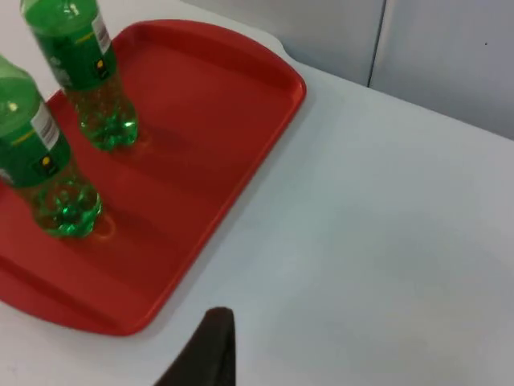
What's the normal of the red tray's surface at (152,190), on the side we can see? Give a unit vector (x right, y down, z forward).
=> x=-0.04, y=-0.57, z=-0.82
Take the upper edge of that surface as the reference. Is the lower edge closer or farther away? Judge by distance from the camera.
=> Closer.
